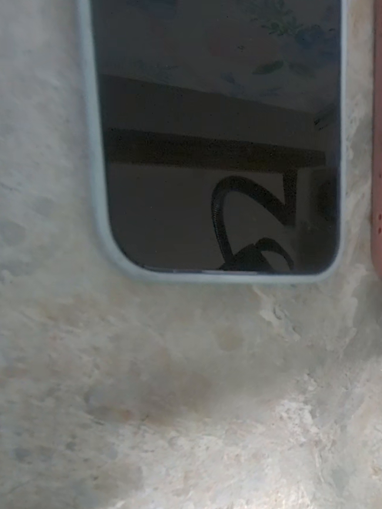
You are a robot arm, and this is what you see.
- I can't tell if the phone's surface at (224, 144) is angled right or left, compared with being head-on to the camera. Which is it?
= right
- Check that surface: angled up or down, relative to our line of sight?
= up
